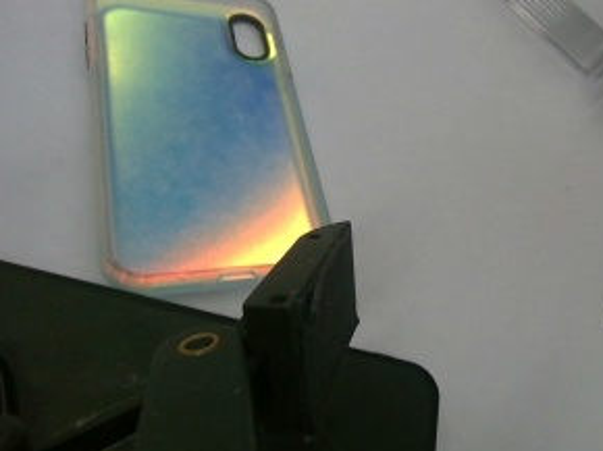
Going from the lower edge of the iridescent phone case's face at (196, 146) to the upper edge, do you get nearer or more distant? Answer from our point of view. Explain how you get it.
Normal (right, down, forward): x=0.19, y=-0.52, z=-0.83
Result: More distant
